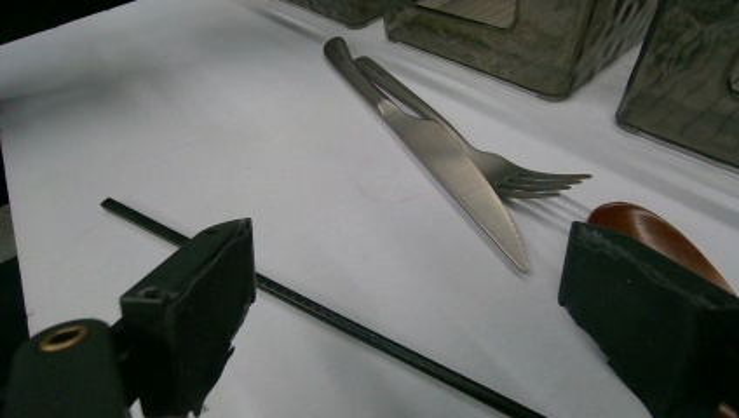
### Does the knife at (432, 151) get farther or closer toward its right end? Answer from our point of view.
closer

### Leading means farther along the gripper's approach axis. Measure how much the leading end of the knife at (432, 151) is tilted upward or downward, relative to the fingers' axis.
upward by 26 degrees

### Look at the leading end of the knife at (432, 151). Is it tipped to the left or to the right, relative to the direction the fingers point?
to the left

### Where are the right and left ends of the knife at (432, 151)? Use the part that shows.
(540, 260) and (324, 44)

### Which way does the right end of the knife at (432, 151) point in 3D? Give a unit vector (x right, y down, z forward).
(0.42, 0.63, -0.65)

